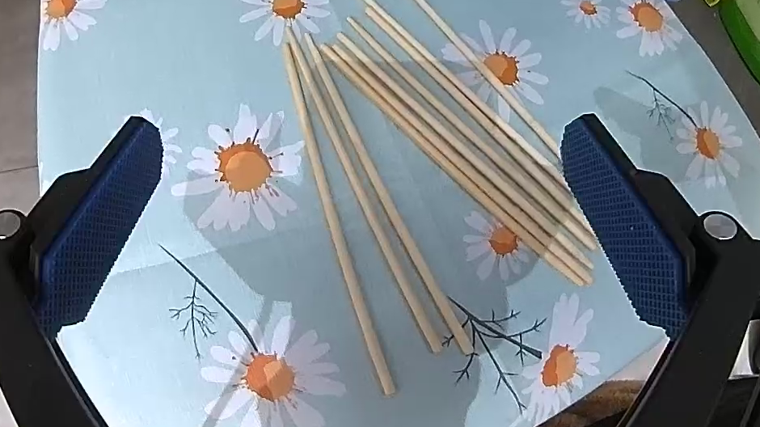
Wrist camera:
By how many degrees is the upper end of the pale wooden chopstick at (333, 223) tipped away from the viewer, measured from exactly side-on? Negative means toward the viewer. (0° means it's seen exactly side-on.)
14

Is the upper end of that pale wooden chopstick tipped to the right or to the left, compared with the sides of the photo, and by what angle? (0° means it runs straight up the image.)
17 deg left.

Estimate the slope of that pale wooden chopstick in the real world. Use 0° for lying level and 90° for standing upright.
0 deg.

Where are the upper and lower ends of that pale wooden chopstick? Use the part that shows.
(284, 44) and (390, 395)

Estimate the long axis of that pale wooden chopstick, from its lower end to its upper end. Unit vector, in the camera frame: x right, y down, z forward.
x=-0.30, y=-0.93, z=0.20

